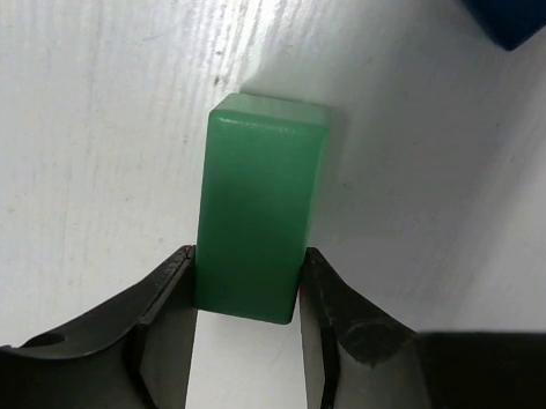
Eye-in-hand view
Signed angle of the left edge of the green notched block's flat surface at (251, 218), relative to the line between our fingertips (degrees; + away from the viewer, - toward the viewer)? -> 5
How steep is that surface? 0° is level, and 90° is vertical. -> 6°
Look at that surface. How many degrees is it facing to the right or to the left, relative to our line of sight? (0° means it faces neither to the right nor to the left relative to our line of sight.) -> to the left by 8°
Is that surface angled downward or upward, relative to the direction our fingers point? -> upward
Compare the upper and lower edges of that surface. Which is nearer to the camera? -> the upper edge
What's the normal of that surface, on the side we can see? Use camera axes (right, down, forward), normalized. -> (-0.09, 0.37, -0.92)
